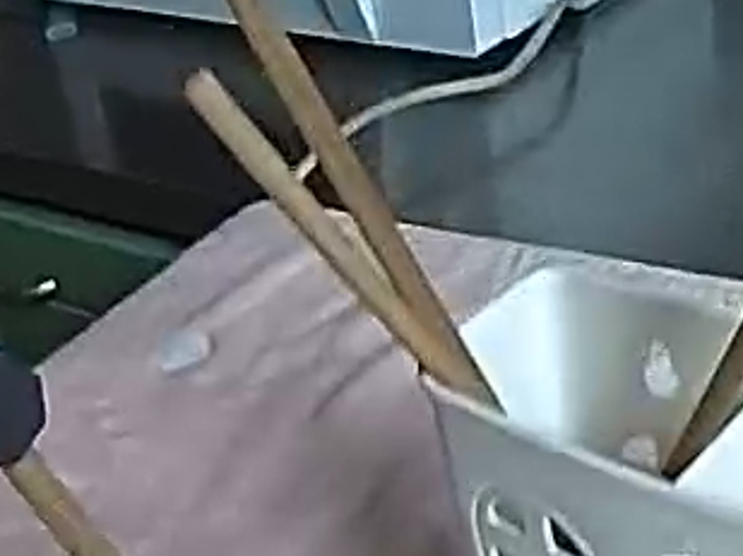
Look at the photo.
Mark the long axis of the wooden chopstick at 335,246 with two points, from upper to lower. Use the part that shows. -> 187,77 and 487,413
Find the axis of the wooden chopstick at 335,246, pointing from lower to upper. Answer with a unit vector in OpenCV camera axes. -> (-0.64, -0.71, -0.30)
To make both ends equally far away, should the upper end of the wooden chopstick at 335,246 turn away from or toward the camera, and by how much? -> Turn it away from the camera by 16°
